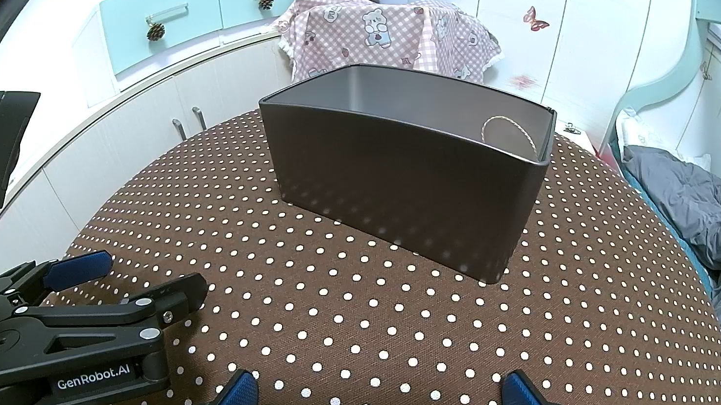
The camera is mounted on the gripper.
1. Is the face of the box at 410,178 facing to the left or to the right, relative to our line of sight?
left
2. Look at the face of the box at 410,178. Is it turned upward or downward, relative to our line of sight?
down
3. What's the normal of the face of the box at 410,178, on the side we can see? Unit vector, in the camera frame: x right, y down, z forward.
[-0.54, 0.52, -0.67]
